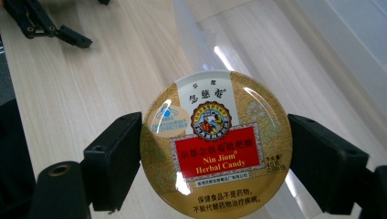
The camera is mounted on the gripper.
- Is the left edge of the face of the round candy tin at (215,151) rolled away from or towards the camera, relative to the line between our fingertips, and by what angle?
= 2° away from the camera.
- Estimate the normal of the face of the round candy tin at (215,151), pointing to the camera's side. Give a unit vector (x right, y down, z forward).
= [-0.02, -0.03, -1.00]
